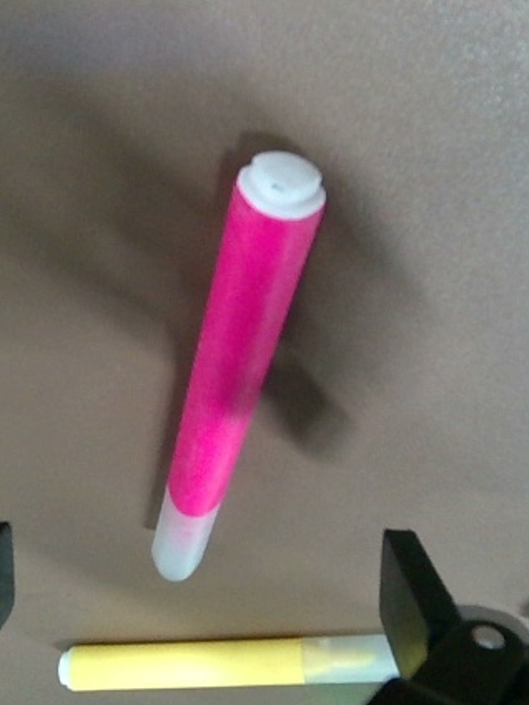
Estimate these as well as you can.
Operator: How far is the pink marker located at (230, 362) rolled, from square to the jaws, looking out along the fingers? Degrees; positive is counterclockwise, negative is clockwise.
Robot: -15
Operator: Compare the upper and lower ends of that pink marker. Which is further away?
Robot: the lower end
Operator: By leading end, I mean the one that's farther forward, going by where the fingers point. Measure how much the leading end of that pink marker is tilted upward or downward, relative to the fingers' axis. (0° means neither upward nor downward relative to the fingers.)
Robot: 53 deg downward
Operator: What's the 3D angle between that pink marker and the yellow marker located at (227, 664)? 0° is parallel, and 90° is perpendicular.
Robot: 66 deg
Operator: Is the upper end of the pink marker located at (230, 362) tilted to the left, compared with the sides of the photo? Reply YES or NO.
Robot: NO
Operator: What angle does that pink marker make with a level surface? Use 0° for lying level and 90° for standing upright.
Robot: 1 deg
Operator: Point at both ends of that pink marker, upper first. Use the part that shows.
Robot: (286, 152) and (172, 580)
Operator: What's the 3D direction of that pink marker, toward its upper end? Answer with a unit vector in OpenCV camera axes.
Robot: (0.22, -0.70, -0.68)
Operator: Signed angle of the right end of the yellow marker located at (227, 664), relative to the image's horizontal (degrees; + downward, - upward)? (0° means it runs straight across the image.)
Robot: -2
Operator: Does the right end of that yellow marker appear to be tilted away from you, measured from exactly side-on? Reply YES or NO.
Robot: NO
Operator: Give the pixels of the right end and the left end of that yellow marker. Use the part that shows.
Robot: (394, 656) and (58, 671)
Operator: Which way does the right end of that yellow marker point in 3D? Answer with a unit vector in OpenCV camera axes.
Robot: (0.98, -0.13, -0.15)
